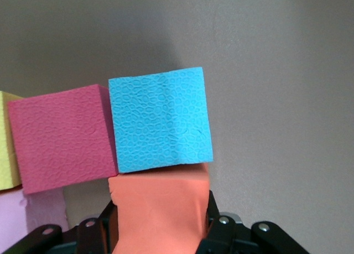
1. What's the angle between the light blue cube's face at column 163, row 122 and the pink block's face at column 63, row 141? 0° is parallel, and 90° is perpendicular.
2 degrees.
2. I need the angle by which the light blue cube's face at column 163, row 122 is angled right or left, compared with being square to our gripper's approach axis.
3 degrees left.
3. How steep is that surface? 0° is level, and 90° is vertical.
3 degrees.
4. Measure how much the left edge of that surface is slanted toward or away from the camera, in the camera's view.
6 degrees away.
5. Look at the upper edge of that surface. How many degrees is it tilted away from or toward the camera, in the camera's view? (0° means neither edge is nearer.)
4 degrees away.
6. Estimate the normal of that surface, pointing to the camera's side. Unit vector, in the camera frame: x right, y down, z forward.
[-0.04, -0.05, -1.00]
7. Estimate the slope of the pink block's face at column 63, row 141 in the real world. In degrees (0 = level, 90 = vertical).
2 degrees.
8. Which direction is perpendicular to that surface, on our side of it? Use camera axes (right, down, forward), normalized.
[-0.01, -0.03, -1.00]
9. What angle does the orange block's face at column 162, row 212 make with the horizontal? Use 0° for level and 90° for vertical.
5 degrees.
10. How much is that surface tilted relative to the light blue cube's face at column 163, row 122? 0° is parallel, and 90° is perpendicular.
6 degrees.
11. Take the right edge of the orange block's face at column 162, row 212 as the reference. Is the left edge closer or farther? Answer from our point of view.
Farther.
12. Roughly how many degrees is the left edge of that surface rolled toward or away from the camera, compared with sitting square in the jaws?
6 degrees away.
